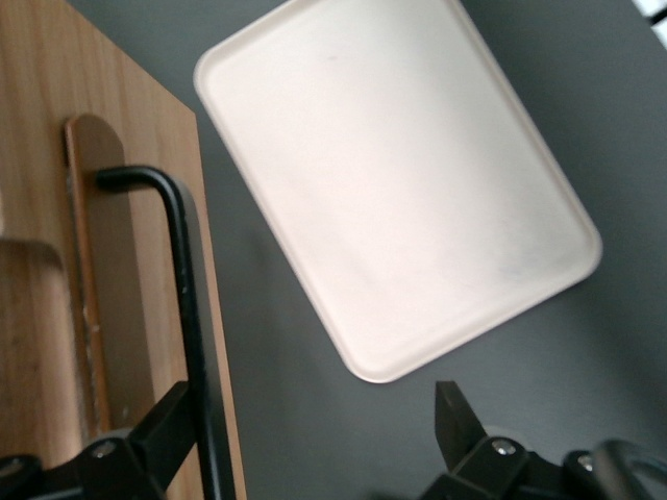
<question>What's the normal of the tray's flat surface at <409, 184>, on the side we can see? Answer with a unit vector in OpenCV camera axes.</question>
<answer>[-0.10, -0.01, -1.00]</answer>
